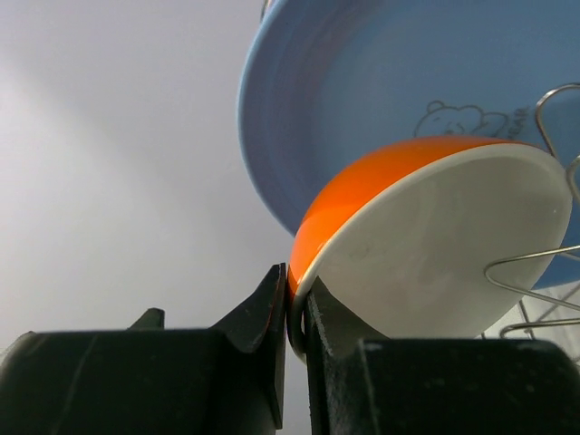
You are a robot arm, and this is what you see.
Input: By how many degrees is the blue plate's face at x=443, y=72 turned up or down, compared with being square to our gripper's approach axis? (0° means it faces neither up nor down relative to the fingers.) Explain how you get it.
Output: Normal (right, down, forward): x=-0.26, y=0.84, z=-0.48
Fingers: x=0.02, y=-0.76, z=0.65
Result: down by 10°
